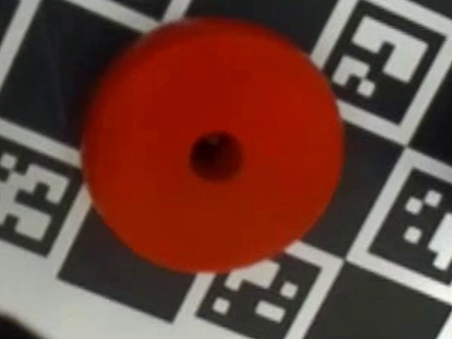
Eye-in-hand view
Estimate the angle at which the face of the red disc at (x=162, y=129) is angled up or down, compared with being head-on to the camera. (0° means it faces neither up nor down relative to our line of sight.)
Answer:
20° down.
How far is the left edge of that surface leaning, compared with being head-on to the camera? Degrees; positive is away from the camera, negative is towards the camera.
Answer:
-9
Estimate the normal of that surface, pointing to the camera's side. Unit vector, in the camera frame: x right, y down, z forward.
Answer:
(0.21, 0.37, -0.91)
